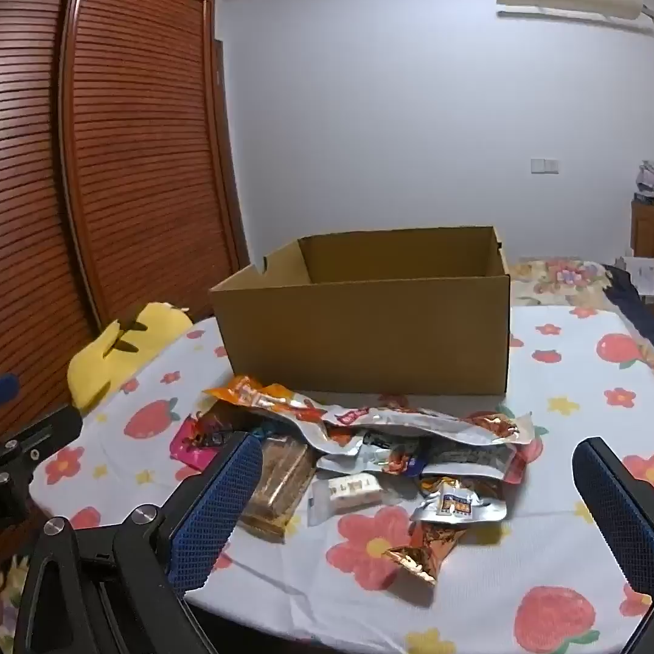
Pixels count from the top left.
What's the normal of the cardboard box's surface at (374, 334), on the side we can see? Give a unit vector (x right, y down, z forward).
[-0.33, 0.48, -0.81]

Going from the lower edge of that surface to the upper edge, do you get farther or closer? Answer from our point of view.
closer

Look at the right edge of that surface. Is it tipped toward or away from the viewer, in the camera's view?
toward

